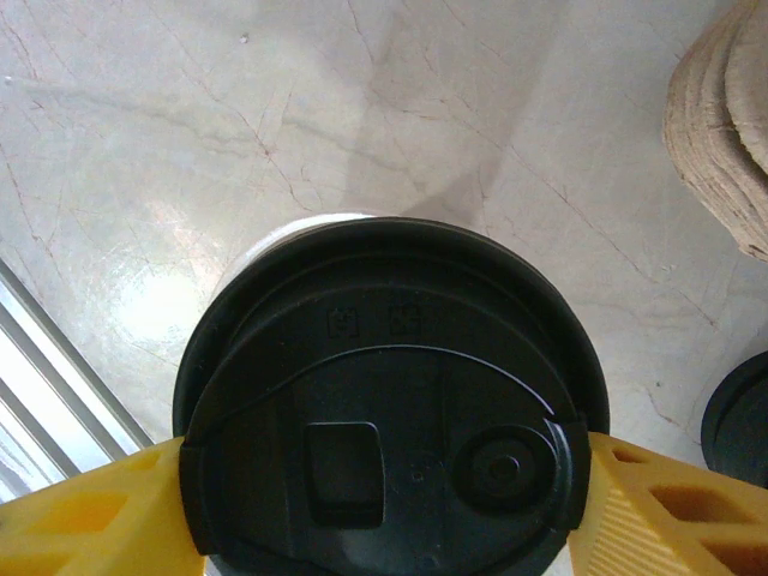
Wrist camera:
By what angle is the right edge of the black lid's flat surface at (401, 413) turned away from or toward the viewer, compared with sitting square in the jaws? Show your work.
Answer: Normal (right, down, forward): [-0.02, 0.15, -0.99]
Line between the fingertips: [1.00, -0.01, 0.00]
Result: 1° toward.
